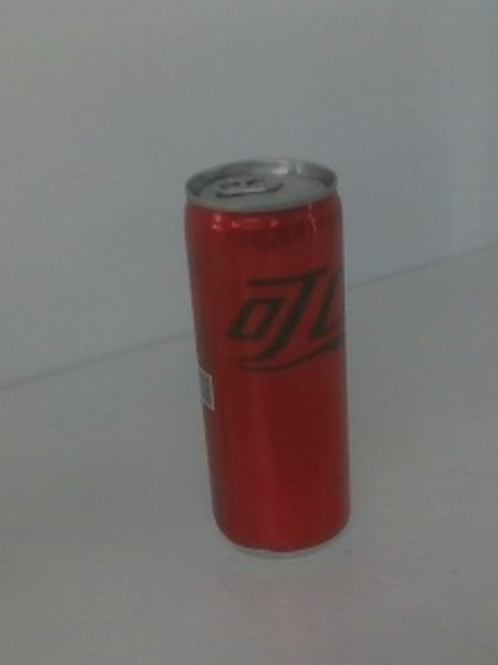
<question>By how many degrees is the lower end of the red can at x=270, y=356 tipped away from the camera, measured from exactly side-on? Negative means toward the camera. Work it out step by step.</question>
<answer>Ends: lower x=287, y=551; upper x=252, y=161
Axis, upper to lower (right, down, forward): [0.09, 0.87, 0.49]
Result: 32</answer>
